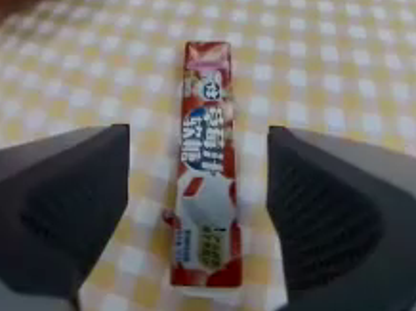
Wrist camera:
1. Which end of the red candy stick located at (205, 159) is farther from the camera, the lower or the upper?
Upper
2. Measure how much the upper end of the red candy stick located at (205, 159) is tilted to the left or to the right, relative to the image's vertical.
0°
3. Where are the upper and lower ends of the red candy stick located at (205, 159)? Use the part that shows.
(205, 42) and (206, 289)
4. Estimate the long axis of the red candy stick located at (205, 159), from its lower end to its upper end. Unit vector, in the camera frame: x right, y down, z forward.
(-0.01, -0.94, 0.34)
